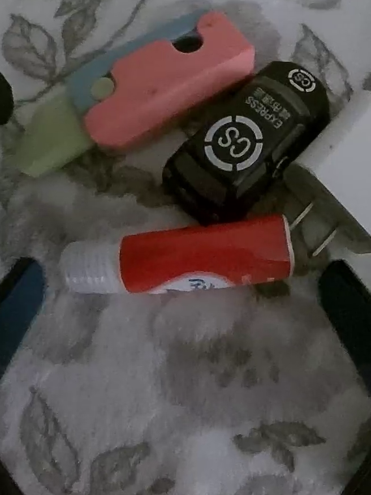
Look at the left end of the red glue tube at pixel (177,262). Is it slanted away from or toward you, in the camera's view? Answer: away
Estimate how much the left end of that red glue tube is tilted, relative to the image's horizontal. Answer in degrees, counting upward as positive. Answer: -7
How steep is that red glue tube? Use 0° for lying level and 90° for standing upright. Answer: 8°
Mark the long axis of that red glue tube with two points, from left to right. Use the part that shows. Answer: (61,272) and (292,244)
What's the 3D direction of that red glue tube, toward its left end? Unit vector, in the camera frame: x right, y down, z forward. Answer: [-0.97, 0.13, 0.18]
